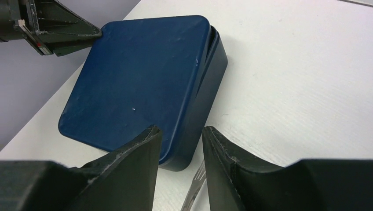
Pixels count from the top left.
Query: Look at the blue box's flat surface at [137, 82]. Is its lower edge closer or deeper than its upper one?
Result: Closer
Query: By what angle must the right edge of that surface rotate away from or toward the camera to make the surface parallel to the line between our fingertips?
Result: Turn it away from the camera by 21°
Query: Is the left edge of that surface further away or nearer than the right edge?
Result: Further away
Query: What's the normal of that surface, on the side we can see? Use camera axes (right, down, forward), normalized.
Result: (-0.34, -0.33, -0.88)
